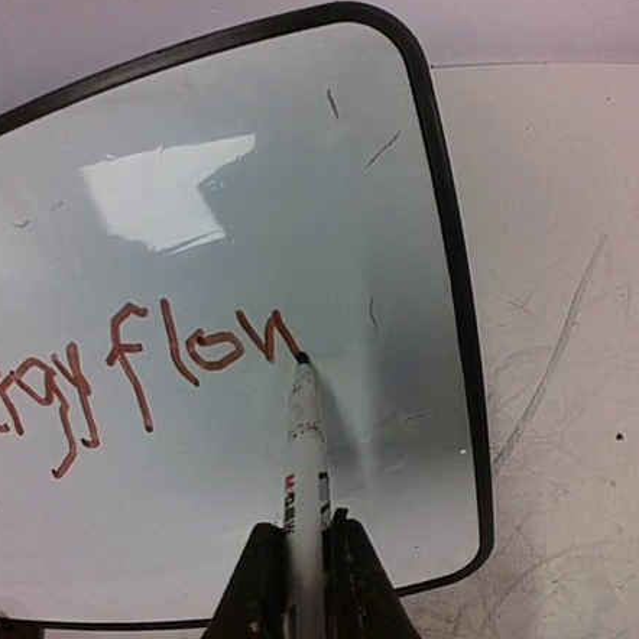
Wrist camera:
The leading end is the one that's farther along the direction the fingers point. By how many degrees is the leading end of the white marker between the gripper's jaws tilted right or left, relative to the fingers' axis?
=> 0°
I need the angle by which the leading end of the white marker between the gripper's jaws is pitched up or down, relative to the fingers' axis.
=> Down by 7°
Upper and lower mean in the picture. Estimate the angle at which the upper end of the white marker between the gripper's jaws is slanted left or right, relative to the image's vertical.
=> 0°
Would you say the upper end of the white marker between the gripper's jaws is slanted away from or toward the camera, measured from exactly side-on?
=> Away from the camera
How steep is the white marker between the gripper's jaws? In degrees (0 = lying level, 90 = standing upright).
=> 31°
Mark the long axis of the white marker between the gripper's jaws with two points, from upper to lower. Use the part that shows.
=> (306, 353) and (305, 638)
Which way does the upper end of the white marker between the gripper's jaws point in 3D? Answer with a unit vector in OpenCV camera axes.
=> x=-0.02, y=-0.38, z=0.92
